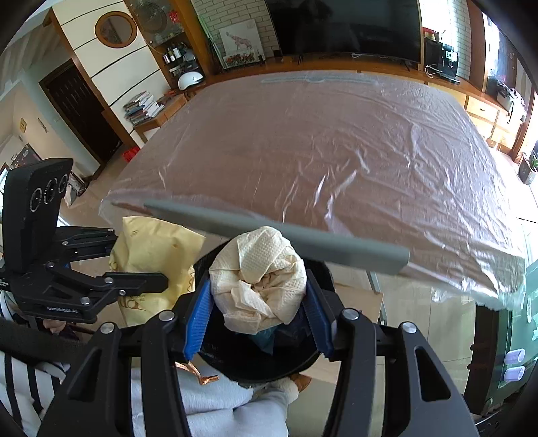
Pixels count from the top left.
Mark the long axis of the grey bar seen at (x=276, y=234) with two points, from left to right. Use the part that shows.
(x=144, y=204) and (x=407, y=263)
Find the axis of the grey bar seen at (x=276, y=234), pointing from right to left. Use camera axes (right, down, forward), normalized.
[-0.91, -0.18, 0.37]
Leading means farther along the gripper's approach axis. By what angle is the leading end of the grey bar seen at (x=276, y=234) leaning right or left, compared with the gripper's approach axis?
Left by 64 degrees.
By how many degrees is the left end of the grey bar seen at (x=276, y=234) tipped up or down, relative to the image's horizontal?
Up by 13 degrees.
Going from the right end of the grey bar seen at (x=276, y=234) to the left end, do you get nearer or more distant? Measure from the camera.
More distant.
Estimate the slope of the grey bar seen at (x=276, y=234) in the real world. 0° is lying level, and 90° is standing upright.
0 degrees.
